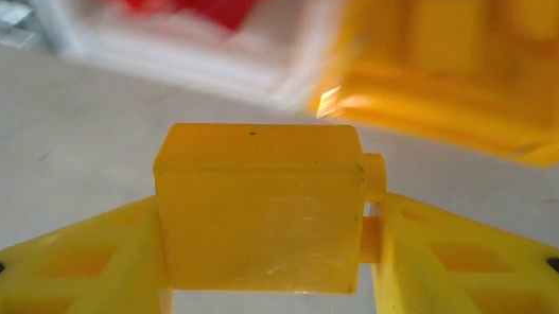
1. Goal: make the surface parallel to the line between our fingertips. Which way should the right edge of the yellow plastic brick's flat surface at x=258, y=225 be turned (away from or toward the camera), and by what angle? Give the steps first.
Normal (right, down, forward): x=0.00, y=0.57, z=-0.82
Line between the fingertips: x=1.00, y=-0.01, z=0.02
Result: turn it 2° away from the camera
